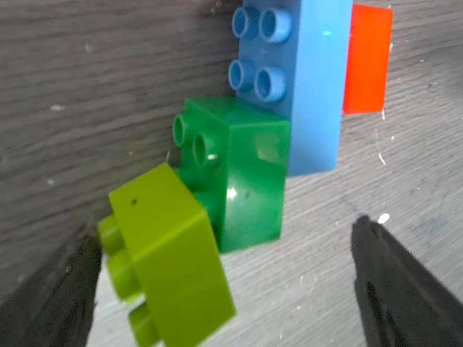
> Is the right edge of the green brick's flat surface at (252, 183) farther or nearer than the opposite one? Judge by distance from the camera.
Farther.
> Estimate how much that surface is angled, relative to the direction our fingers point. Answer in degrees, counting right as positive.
24
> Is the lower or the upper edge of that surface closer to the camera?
The upper edge.
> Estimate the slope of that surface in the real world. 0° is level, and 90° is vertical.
6°.
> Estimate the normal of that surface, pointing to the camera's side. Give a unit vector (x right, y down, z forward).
(0.40, 0.41, -0.82)
